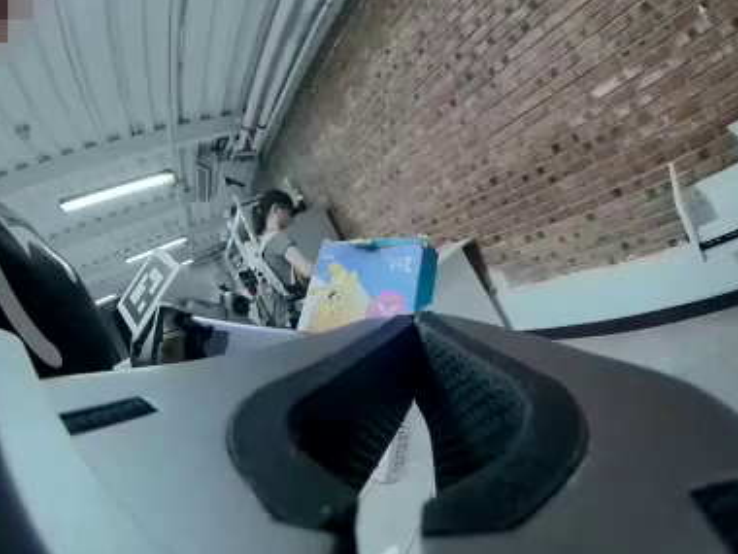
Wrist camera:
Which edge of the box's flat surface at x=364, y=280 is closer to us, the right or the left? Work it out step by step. Normal (right, down, forward): (-0.51, -0.19, -0.84)
Result: Right.
